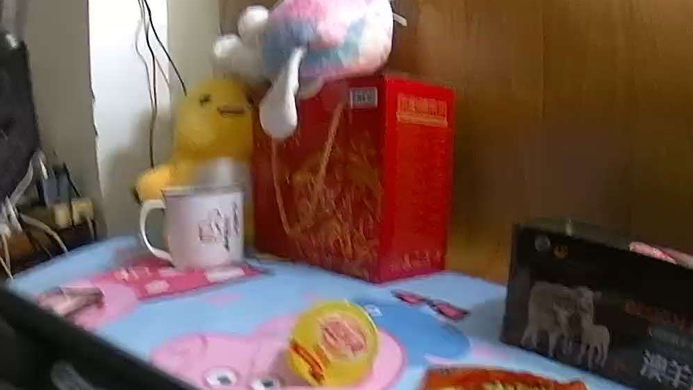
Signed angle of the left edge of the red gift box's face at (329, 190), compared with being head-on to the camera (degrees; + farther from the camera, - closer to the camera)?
47
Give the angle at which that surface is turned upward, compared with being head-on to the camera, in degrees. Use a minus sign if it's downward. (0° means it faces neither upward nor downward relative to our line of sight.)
-4
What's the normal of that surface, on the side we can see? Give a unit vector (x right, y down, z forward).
(-0.71, 0.05, -0.70)
